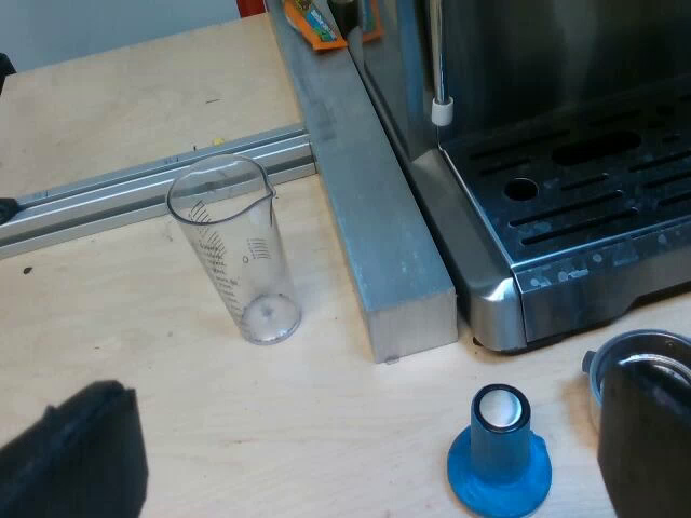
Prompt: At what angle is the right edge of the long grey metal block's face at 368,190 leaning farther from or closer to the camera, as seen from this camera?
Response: 11° closer

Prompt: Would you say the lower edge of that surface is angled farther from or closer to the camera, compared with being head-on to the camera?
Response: closer

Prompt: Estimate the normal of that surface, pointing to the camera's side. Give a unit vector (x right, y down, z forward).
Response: (-0.15, -0.66, -0.73)

